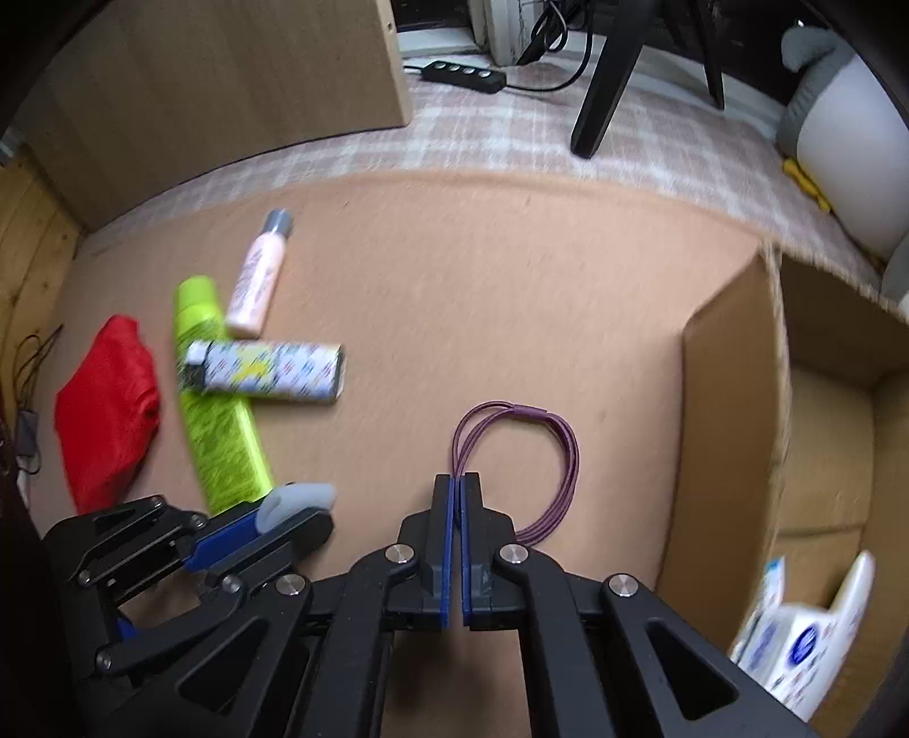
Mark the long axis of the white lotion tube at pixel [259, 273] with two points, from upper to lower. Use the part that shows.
[284, 209] and [240, 338]
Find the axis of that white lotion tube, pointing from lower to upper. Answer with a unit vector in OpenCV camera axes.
x=0.06, y=-0.95, z=0.31
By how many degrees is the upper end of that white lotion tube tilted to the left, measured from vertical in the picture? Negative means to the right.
-19
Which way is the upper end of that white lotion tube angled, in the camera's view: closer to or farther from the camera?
Farther
